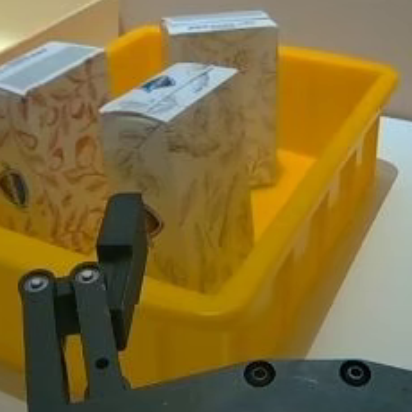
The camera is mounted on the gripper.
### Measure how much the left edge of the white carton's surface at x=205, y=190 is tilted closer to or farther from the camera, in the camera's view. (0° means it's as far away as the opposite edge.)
closer to the camera by 60°

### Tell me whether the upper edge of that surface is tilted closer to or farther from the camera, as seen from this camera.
closer to the camera

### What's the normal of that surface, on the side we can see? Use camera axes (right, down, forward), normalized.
(0.85, 0.18, -0.49)

